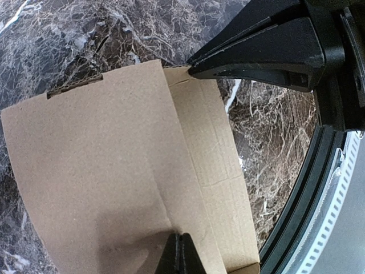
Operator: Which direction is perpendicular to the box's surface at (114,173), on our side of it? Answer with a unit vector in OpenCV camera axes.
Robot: [0.28, -0.04, -0.96]
